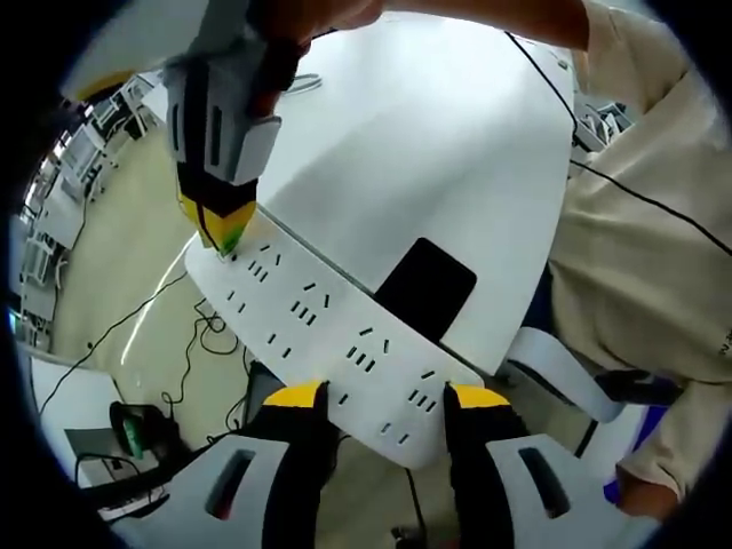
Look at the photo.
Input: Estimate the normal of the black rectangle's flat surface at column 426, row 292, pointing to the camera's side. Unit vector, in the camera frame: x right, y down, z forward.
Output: x=-0.02, y=-0.31, z=-0.95
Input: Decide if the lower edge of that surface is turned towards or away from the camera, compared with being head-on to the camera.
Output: Towards.
